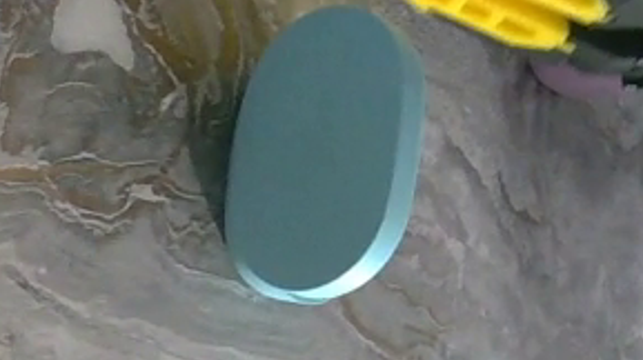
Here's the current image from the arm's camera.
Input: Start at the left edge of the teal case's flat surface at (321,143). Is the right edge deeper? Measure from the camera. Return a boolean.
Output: False
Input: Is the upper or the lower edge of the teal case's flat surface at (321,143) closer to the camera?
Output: Lower
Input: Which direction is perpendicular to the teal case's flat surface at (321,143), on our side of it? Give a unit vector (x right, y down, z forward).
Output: [-0.65, -0.19, -0.74]
